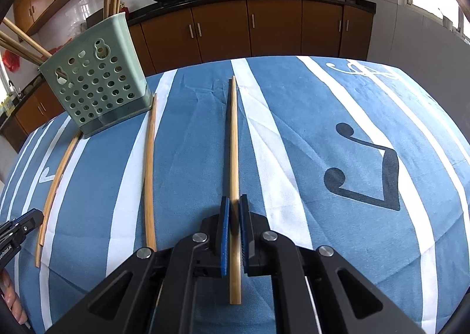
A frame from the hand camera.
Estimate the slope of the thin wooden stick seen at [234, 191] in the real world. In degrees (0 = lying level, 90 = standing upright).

0°

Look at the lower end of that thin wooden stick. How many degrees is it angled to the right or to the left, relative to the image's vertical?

0°

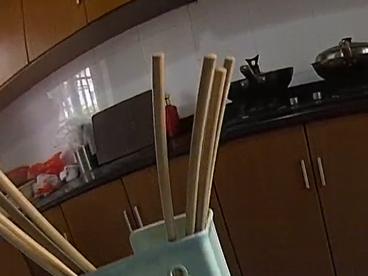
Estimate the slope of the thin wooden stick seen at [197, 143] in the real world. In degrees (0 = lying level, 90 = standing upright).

59°

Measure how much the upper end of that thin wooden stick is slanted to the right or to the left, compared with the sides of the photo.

7° right

